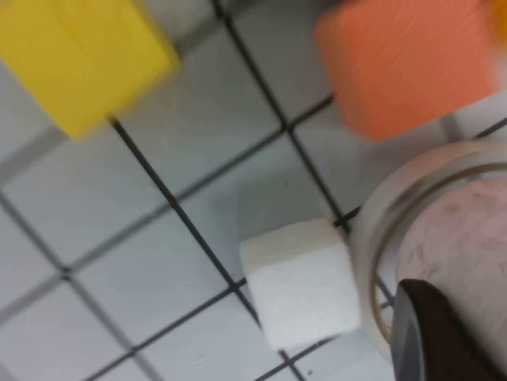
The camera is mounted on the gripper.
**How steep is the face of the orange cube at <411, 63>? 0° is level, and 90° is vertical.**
4 degrees

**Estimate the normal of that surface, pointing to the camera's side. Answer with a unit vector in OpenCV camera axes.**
[0.01, 0.33, -0.94]

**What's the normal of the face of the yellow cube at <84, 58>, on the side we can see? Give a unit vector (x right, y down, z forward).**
[0.06, 0.37, -0.93]

